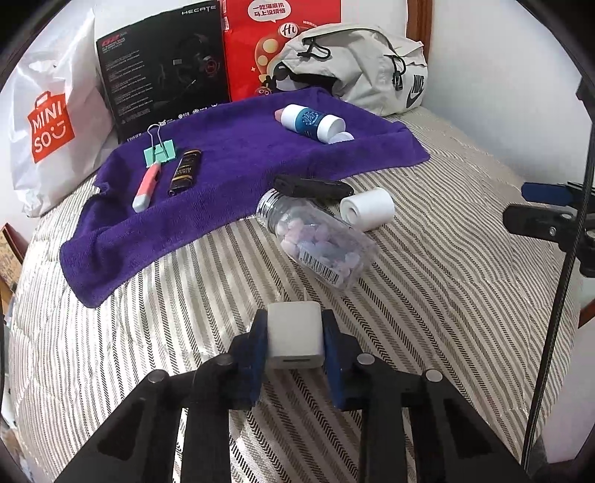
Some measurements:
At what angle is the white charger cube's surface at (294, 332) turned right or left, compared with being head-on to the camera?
3° left
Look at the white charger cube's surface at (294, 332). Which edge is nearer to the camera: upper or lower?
Lower
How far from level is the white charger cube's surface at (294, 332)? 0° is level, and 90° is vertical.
2°
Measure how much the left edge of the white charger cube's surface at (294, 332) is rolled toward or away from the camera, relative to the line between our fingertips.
3° away
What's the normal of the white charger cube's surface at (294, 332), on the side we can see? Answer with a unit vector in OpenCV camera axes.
x=-0.03, y=-0.63, z=-0.78
